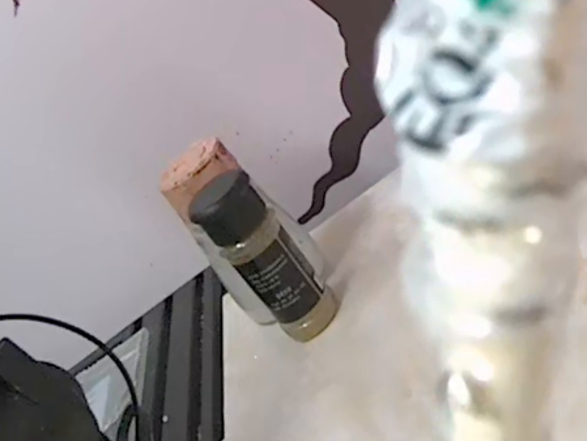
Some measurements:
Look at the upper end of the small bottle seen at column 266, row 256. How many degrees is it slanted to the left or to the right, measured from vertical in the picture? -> left by 38°
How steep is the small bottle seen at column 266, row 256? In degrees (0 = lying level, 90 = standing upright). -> 90°
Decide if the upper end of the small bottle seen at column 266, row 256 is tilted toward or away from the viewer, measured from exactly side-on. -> toward
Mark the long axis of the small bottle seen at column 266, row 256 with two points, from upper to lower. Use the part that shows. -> column 207, row 182 and column 323, row 329
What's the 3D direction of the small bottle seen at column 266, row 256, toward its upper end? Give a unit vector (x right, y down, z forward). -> x=-0.58, y=-0.72, z=-0.37
